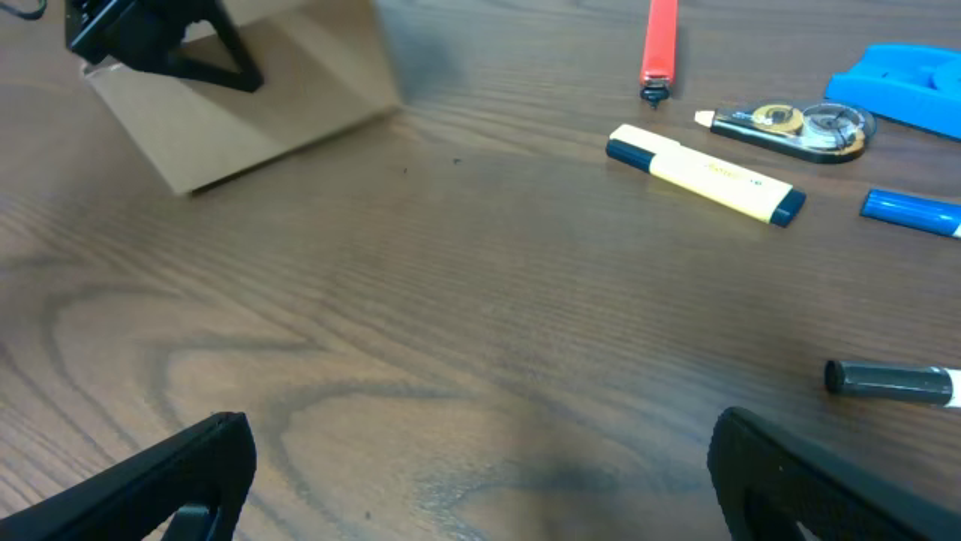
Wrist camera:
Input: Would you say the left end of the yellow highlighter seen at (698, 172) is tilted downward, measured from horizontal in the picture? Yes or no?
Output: No.
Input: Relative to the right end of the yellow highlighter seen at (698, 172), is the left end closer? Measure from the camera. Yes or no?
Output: No.
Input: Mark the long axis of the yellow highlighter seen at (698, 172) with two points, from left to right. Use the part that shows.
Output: (610, 135) and (796, 214)
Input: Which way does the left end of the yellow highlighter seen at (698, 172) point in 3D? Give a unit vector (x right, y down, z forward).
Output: [-0.69, -0.50, 0.53]
